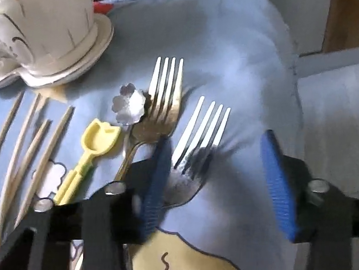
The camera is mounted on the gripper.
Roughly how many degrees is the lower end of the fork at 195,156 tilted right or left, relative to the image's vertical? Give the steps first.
Ends: lower 171,209; upper 218,102
Result: 24° left.
